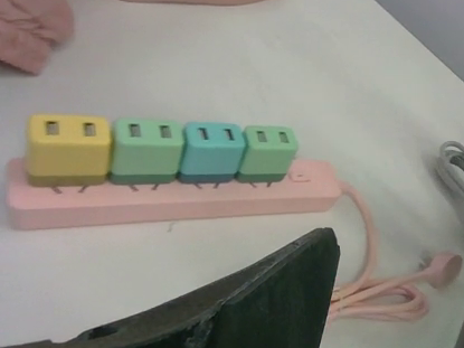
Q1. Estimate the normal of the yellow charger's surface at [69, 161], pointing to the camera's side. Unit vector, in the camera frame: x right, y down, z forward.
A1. (0.17, 0.77, -0.62)

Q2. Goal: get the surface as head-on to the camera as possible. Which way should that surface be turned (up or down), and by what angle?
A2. Turn it up by 49 degrees

